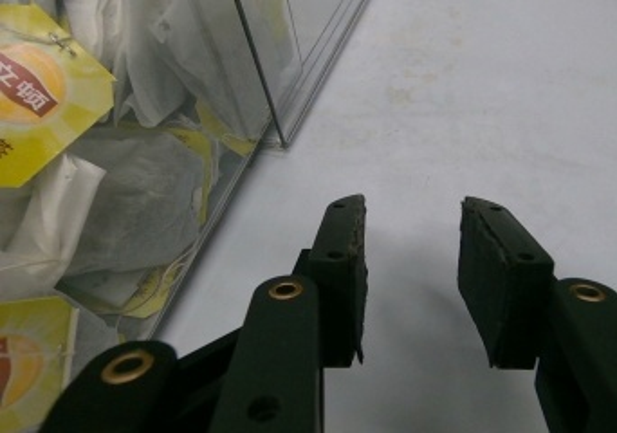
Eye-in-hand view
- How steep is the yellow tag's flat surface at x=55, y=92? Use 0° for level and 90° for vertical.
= 41°
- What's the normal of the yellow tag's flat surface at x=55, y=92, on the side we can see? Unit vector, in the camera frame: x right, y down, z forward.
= (0.10, 0.04, -0.99)
